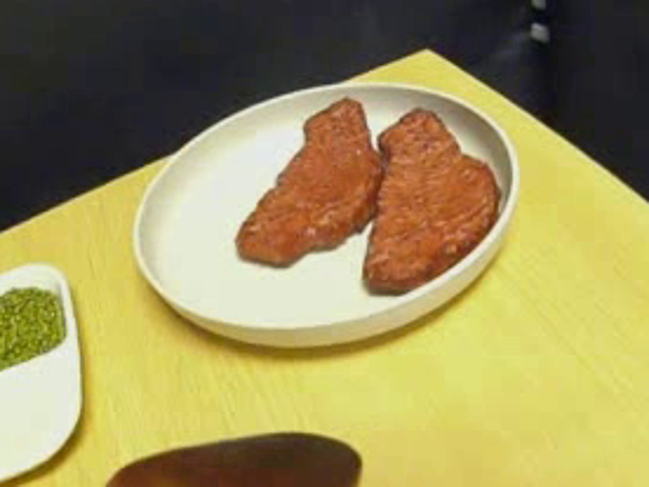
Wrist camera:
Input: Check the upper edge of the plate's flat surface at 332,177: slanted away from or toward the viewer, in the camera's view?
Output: Away from the viewer.
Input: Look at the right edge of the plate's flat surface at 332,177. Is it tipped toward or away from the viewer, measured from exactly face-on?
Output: Toward the viewer.
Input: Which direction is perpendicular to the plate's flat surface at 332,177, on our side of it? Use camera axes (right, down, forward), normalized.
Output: [-0.33, -0.66, -0.67]
